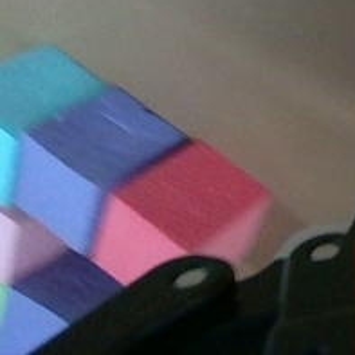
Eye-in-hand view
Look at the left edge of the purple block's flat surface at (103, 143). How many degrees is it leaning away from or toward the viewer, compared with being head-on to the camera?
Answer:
2° toward the viewer.
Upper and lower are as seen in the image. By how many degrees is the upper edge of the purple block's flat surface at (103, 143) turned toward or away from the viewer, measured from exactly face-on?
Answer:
44° away from the viewer.
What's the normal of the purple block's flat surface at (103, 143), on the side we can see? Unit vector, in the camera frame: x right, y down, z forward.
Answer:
(0.07, -0.66, -0.75)
